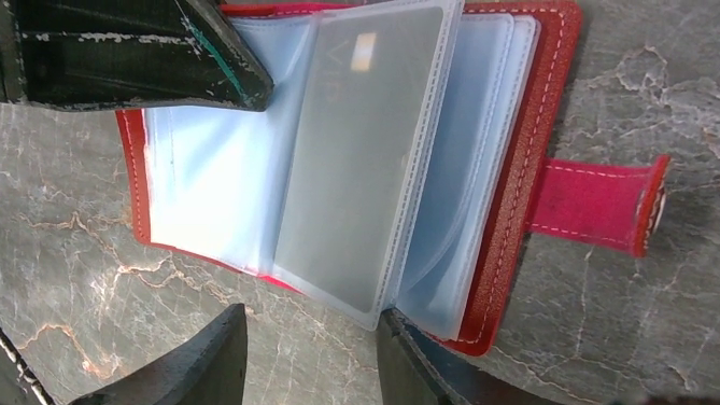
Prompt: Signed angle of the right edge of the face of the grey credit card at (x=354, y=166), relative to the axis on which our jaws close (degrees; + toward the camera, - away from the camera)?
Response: 44

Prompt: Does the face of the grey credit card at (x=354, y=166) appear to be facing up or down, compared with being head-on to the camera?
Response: Up

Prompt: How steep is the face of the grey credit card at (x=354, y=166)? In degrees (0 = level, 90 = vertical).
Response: 14 degrees

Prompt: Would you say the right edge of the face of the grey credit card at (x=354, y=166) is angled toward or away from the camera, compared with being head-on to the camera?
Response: Toward the camera

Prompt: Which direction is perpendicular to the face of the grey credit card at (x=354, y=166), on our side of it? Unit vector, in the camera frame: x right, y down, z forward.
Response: (-0.63, -0.09, -0.77)

